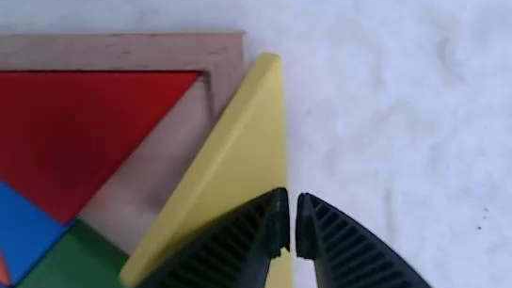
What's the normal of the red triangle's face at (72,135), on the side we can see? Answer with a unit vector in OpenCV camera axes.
[-0.21, 0.32, -0.92]
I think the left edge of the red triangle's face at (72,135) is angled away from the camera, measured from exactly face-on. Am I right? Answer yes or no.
Yes.
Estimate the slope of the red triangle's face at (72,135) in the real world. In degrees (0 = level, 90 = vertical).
5°.
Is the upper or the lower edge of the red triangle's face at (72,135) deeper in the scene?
Lower.
